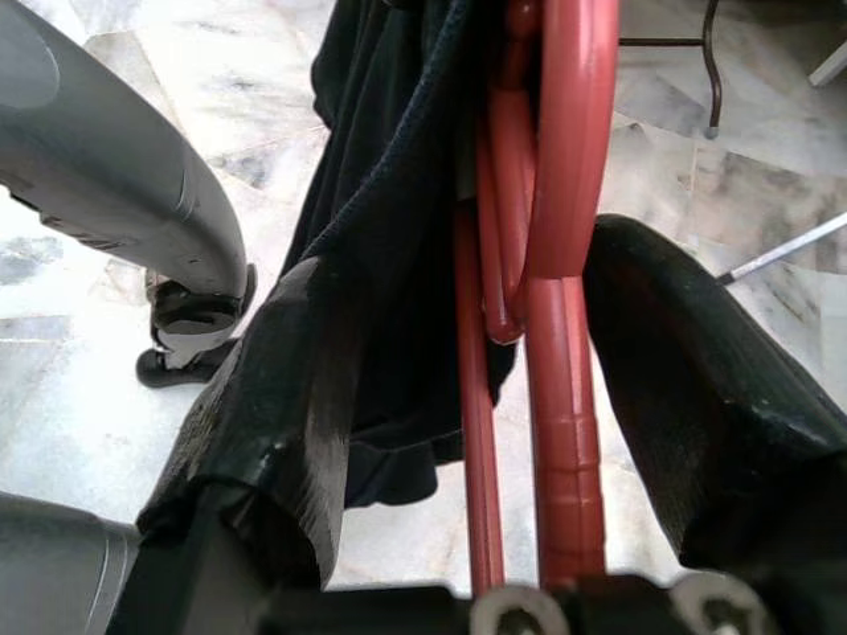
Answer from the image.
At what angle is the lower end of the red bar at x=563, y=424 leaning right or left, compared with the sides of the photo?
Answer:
right by 5 degrees
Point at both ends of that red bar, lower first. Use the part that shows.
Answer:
x=578, y=589 and x=549, y=277
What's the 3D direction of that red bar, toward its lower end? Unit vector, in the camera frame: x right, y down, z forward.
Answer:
(0.05, 0.98, -0.18)
